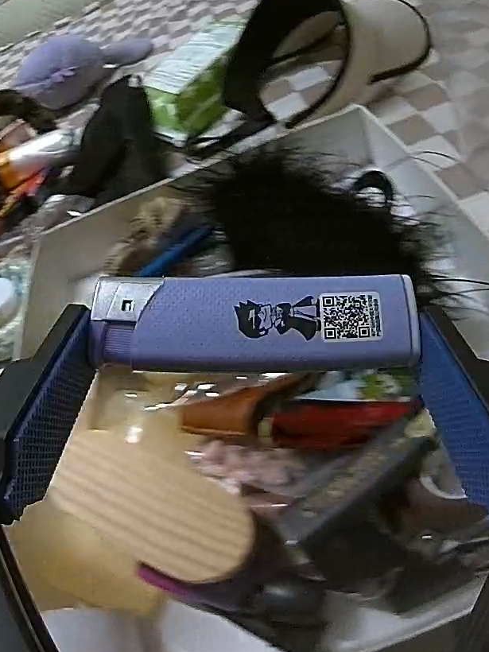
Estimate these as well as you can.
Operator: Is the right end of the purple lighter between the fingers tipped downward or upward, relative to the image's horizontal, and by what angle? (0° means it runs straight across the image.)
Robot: up by 1°
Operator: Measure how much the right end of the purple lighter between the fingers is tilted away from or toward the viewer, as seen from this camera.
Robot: toward by 3°
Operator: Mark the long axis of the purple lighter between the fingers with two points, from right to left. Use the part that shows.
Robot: (418, 319) and (90, 323)
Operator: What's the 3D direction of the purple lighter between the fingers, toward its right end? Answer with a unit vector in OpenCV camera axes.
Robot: (1.00, -0.01, -0.07)
